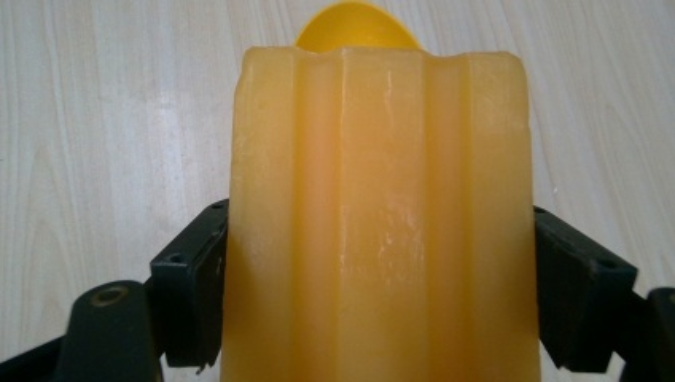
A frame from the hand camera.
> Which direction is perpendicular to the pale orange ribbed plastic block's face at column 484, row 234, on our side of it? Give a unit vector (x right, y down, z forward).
[-0.01, -0.09, -1.00]
